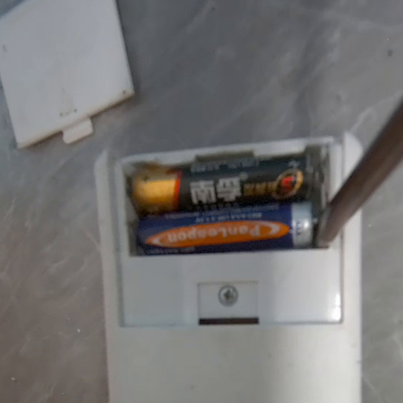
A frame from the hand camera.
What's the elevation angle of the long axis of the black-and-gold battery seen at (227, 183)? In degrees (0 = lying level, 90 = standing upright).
14°
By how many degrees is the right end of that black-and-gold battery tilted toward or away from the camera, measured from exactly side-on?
10° toward
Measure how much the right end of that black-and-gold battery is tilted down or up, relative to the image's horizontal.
5° up
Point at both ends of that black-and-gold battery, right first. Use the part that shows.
(325, 175) and (129, 191)
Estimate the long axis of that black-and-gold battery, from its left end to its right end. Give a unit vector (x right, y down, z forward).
x=0.97, y=-0.08, z=-0.24
